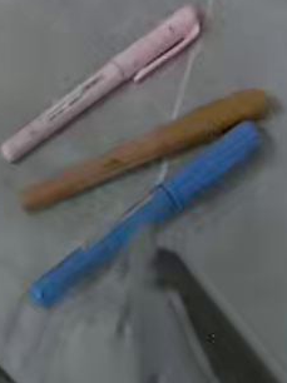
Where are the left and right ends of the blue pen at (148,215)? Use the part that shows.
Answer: (34,301) and (261,129)
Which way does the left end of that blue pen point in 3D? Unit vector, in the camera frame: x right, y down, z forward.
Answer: (-0.80, 0.57, -0.20)
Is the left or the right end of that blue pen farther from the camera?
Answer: The right end.
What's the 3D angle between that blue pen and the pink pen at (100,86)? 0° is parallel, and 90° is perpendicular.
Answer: 2°.
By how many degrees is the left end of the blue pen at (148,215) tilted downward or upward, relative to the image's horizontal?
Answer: 37° downward.
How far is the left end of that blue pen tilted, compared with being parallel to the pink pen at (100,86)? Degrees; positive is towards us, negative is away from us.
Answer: -2
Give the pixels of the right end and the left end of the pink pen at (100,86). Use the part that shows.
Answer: (200,17) and (1,155)
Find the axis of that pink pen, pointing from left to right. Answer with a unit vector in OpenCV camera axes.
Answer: (0.80, -0.55, 0.23)
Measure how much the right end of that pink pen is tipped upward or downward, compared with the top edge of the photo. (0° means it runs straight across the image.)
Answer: 35° upward.
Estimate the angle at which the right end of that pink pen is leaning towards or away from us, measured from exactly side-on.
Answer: 15° away from us.
